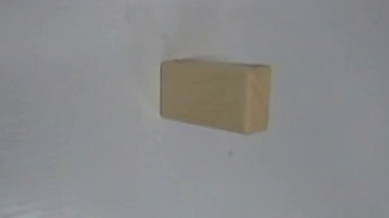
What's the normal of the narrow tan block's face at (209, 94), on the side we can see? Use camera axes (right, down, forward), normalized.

(-0.74, 0.07, -0.67)

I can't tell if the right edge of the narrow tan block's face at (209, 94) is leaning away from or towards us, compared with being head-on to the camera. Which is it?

towards

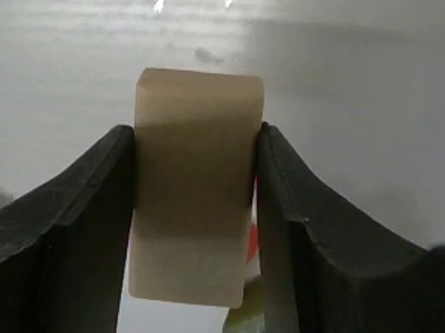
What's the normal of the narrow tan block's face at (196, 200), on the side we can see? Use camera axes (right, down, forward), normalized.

(-0.05, 0.43, -0.90)

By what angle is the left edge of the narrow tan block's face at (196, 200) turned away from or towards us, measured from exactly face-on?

6° away

